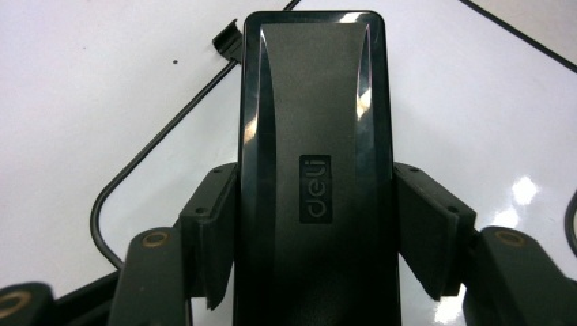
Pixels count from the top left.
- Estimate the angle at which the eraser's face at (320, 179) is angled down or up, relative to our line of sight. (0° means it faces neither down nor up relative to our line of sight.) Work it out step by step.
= Normal (right, down, forward): [-0.01, -0.17, -0.99]
Result: 7° up
